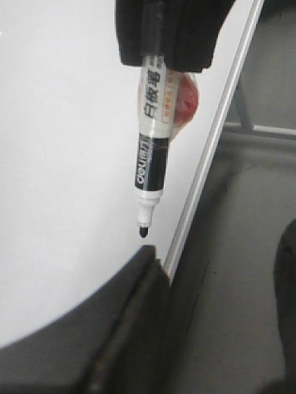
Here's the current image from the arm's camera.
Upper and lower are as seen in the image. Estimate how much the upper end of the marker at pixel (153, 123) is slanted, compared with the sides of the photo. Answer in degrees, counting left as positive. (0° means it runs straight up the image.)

-2

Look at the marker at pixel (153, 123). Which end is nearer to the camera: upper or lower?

The upper end.

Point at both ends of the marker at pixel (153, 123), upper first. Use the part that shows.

(158, 0) and (149, 237)

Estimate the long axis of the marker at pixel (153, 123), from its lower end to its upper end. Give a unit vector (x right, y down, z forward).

x=0.03, y=-0.82, z=-0.57

